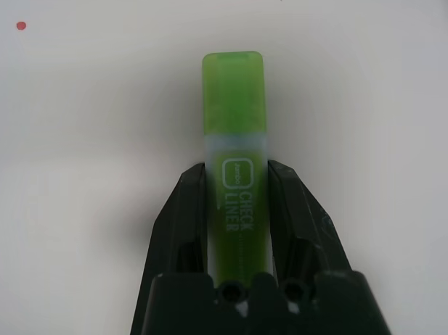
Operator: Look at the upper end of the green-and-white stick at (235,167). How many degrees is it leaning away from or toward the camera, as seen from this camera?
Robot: 2° away from the camera
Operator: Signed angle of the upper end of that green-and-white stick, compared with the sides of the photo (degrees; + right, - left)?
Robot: -3
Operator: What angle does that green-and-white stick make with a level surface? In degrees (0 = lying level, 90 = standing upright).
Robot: 2°
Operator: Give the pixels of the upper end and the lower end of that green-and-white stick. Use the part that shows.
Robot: (229,52) and (240,285)
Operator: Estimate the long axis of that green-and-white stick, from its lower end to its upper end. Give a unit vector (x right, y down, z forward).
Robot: x=-0.05, y=-1.00, z=0.04
